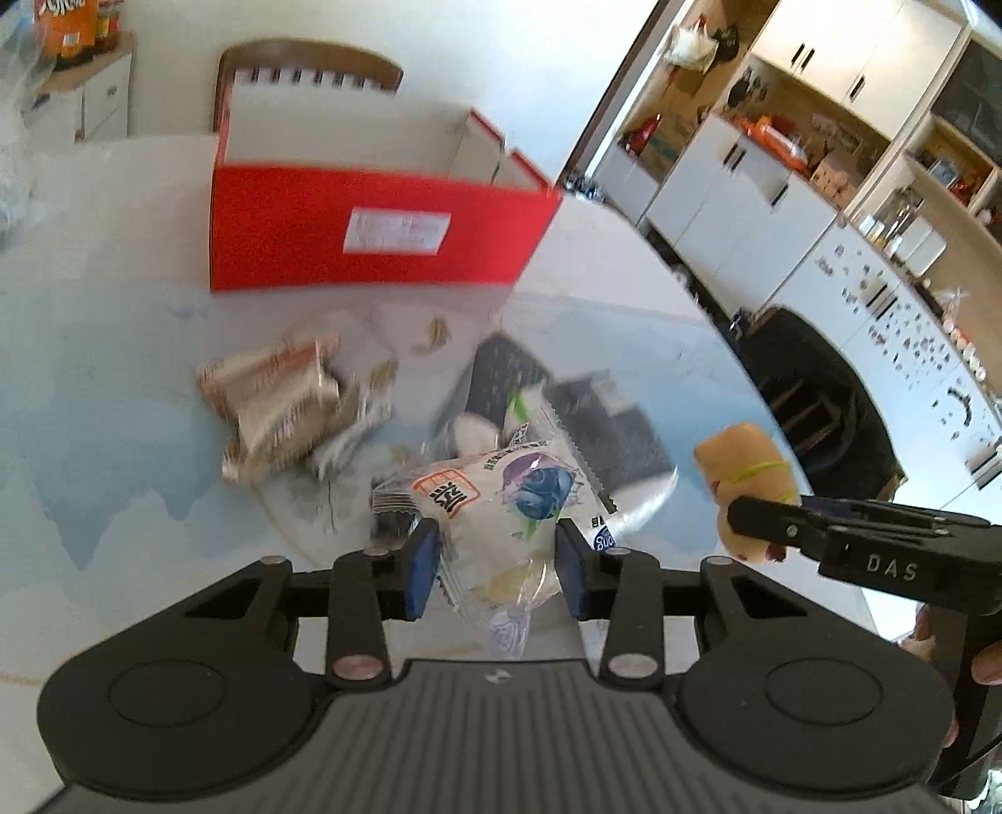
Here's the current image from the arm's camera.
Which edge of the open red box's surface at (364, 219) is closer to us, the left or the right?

Left.

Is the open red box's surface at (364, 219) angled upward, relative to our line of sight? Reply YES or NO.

NO

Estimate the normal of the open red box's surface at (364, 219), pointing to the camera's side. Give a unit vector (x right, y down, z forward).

x=0.39, y=0.83, z=-0.41

